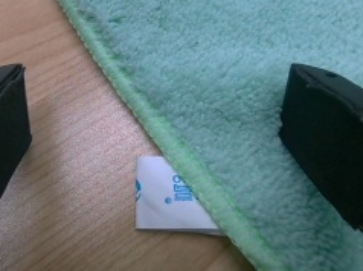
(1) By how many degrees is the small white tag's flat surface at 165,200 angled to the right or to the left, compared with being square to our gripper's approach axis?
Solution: 4° left
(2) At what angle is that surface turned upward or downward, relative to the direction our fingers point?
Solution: 40° up
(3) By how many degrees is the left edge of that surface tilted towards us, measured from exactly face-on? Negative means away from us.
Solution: 2
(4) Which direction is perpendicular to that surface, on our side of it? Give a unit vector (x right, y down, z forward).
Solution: [0.08, -0.25, -0.96]
